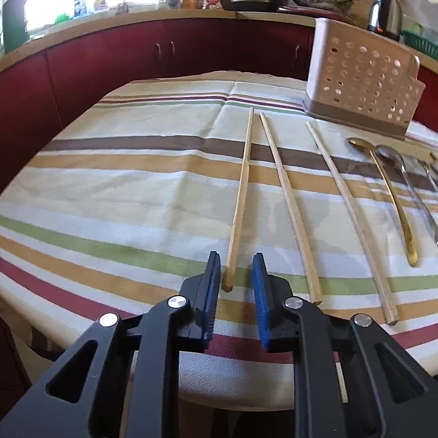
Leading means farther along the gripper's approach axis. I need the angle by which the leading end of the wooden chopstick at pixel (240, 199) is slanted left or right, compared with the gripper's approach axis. 7° right
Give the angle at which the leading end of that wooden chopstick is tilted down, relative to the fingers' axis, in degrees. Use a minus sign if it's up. -32
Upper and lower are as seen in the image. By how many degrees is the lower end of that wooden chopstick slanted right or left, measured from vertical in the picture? 8° left
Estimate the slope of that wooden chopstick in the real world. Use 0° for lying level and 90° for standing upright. 1°
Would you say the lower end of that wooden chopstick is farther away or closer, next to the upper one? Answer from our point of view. Closer
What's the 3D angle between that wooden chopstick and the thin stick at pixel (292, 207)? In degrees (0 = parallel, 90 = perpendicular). 10°
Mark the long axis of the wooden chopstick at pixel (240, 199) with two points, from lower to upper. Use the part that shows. (227, 292) and (252, 107)
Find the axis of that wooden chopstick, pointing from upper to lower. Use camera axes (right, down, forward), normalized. [-0.16, 0.77, -0.62]
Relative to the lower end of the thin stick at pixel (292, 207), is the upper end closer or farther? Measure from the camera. Farther
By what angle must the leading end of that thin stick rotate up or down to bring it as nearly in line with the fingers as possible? Turn it 32° down
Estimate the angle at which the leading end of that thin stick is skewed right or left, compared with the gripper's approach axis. 4° left
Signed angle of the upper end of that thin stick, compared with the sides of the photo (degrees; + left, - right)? 17
